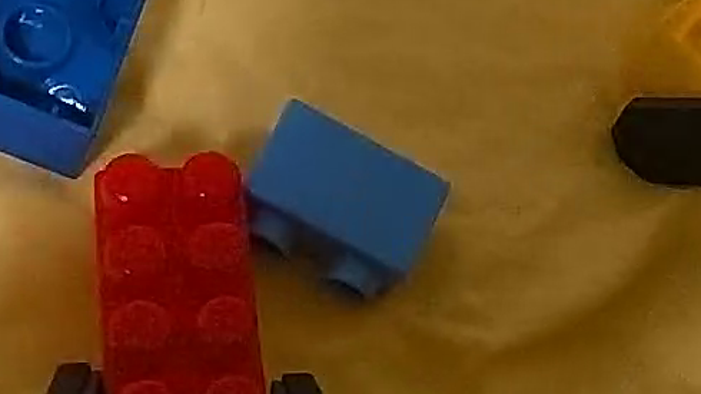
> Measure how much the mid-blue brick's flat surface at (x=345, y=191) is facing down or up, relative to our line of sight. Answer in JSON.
{"direction": "up", "degrees": 26}
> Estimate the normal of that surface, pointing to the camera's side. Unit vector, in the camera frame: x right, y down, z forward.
(0.28, -0.41, -0.87)
